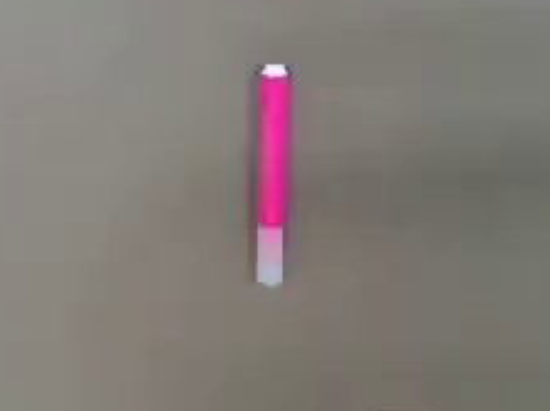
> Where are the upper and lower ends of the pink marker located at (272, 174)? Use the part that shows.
(276, 65) and (269, 285)
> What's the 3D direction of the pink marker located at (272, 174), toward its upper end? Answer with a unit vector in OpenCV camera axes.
[0.04, -0.97, -0.23]
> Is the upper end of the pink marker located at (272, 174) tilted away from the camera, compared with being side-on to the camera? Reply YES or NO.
NO
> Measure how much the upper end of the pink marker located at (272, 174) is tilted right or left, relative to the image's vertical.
2 deg right
